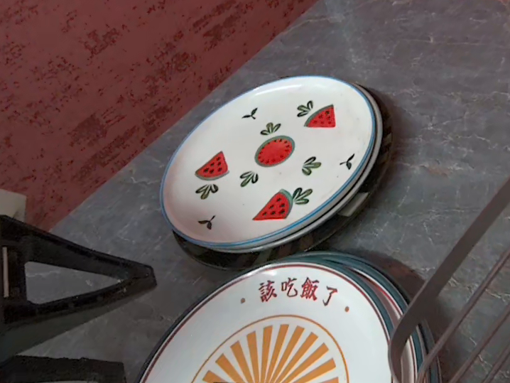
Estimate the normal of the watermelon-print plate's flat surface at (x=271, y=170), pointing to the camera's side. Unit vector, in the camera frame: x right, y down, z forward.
(-0.41, -0.66, -0.63)
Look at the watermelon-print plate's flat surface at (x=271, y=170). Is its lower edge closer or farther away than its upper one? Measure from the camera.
Closer
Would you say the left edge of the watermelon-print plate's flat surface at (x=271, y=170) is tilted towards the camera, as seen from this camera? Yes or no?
No
